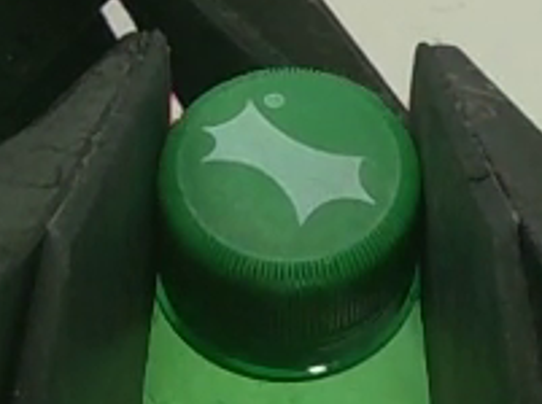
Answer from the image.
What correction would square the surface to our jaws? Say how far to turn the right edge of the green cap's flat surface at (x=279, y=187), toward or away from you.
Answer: turn it 3 degrees toward me
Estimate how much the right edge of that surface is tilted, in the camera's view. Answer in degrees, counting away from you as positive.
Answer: 3
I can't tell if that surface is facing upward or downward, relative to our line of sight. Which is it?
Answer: upward
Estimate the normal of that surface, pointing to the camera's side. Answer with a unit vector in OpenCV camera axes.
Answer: (0.03, -0.53, -0.85)
